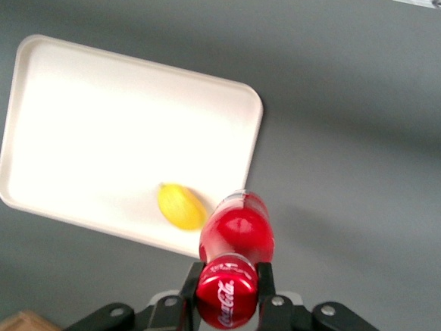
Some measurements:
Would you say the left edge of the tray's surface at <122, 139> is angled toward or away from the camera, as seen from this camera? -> away
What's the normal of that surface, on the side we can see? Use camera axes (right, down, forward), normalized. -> x=-0.14, y=0.03, z=-0.99
